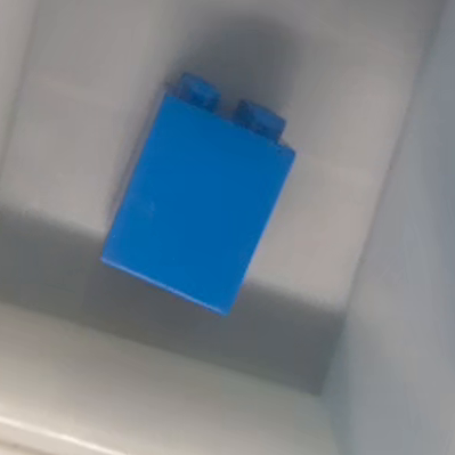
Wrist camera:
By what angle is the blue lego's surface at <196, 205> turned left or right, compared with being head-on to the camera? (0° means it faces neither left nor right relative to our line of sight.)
4 degrees right
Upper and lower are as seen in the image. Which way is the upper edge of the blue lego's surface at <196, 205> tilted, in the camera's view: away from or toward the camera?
toward
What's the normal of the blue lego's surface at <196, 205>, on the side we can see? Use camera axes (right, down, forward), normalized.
(0.10, 0.22, -0.97)
